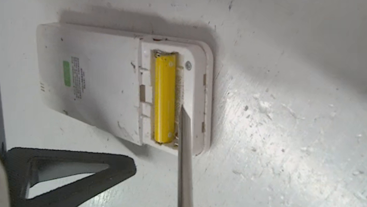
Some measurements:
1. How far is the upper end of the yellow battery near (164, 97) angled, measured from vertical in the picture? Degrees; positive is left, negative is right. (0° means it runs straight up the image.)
0
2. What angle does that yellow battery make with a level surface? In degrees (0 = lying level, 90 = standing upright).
0 degrees
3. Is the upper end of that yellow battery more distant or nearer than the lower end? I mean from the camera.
nearer
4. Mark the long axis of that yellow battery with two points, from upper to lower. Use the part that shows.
(164, 53) and (164, 143)
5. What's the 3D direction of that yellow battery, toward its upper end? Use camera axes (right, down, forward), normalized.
x=0.02, y=-0.96, z=-0.29
